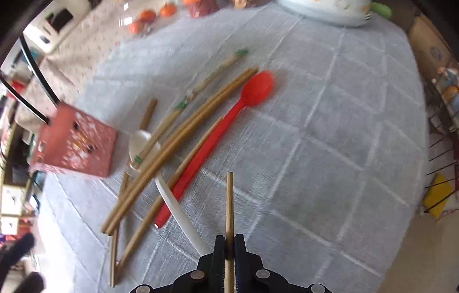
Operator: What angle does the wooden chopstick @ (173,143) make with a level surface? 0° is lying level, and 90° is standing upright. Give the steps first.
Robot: Ends: upper (257,67); lower (105,234)
Axis, lower to upper (right, down, forward): (0.70, -0.71, 0.13)
Up: (-0.23, -0.36, -0.90)
Result: 1 degree.
